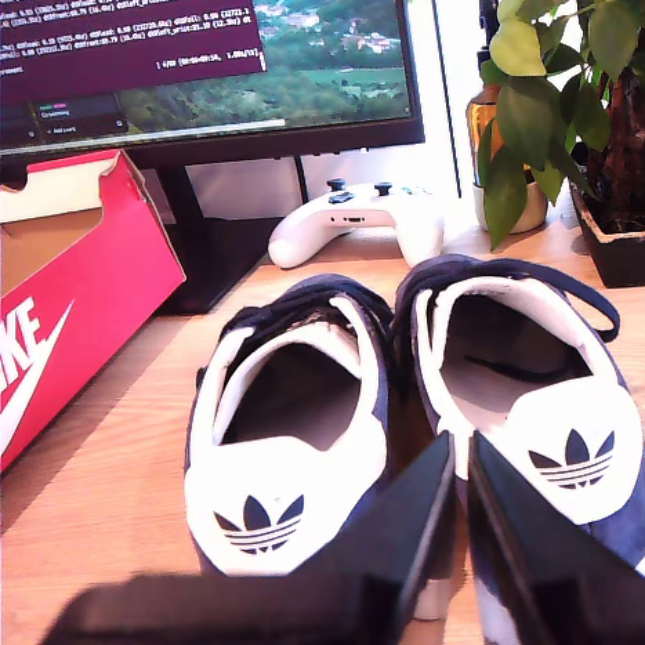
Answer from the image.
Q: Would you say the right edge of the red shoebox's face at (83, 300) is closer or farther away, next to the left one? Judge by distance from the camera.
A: Farther away
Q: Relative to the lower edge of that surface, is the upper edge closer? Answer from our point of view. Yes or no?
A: No
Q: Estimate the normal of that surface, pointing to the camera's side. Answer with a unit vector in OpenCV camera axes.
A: (0.94, -0.08, -0.33)
